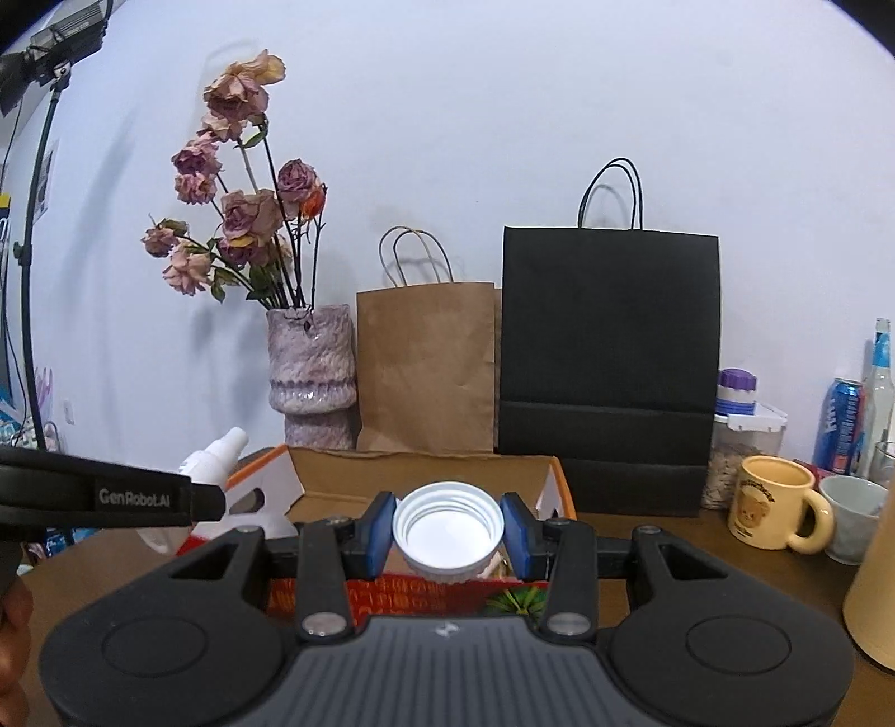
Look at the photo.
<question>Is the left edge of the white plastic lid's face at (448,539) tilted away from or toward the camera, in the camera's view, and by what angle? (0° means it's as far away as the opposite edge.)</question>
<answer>0°</answer>
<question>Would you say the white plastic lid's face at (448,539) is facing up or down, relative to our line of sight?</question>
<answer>up</answer>
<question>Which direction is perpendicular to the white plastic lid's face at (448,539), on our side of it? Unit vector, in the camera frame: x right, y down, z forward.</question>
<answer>x=0.00, y=-0.85, z=-0.53</answer>
